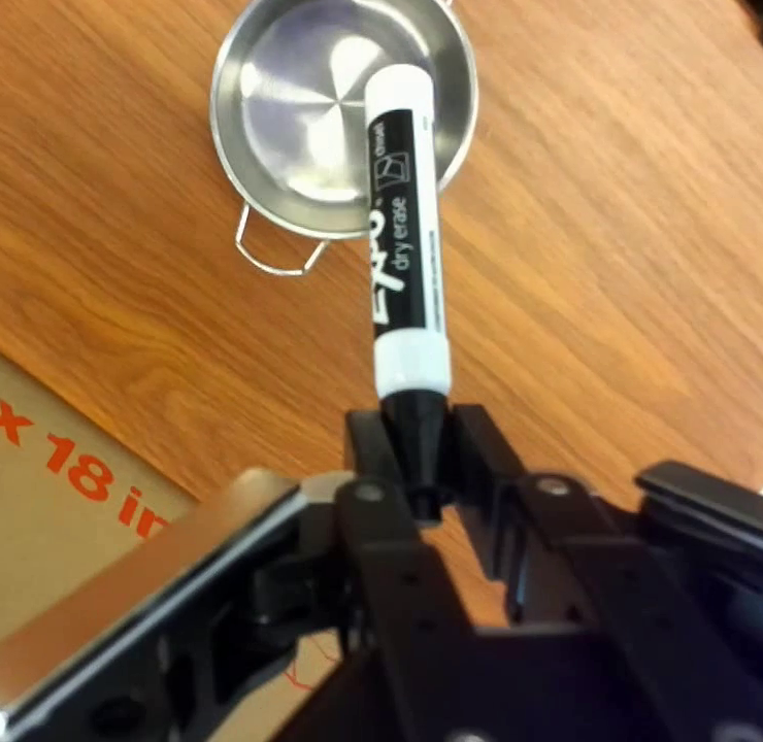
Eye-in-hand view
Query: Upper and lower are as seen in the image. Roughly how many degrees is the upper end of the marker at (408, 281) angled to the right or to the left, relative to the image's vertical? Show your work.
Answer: Ends: upper (399, 64); lower (417, 484)
Result: left by 3 degrees
